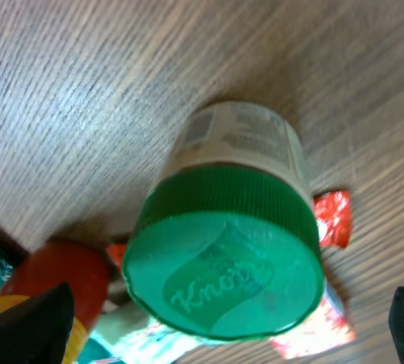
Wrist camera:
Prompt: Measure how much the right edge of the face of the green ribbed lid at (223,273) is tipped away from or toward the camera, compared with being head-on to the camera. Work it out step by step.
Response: Normal (right, down, forward): x=-0.15, y=0.52, z=-0.84
Result: 8° toward

